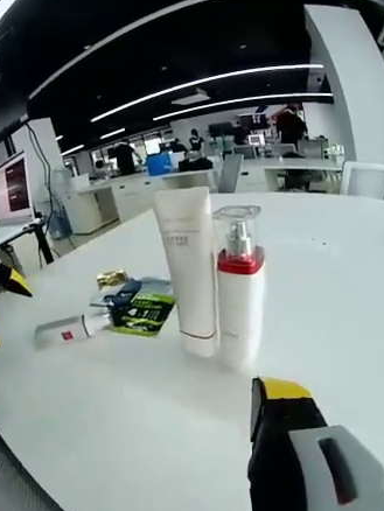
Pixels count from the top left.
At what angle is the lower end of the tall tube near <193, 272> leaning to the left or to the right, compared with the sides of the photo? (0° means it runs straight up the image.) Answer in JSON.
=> {"direction": "right", "degrees": 8}
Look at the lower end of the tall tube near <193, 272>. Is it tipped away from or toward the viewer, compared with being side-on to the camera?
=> Away
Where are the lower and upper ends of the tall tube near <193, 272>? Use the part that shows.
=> <202, 357> and <178, 187>
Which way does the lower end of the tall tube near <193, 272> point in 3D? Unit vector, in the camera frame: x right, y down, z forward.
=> (0.14, 0.93, 0.33)
